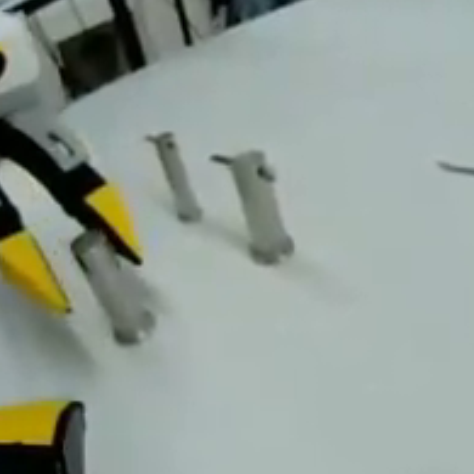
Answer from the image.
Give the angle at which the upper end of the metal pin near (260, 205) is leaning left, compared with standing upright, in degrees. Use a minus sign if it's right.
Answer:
-1
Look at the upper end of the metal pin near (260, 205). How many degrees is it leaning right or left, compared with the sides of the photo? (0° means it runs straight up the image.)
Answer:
15° left
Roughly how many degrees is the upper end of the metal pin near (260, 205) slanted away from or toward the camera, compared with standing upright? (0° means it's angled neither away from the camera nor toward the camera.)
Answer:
0°
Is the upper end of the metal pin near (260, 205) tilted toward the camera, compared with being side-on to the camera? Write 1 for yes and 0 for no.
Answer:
1
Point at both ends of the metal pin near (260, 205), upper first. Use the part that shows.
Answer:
(245, 148) and (276, 262)
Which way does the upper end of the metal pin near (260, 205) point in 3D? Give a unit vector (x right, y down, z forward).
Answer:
x=-0.25, y=-0.78, z=-0.58
